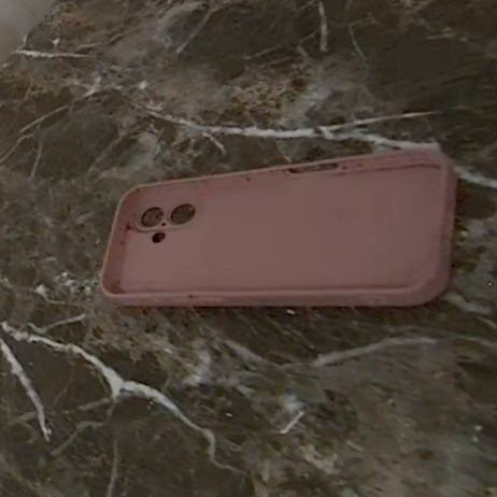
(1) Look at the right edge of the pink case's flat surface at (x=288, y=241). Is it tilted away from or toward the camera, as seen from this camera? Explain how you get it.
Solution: Normal (right, down, forward): [-0.44, -0.55, -0.71]
Result: toward the camera
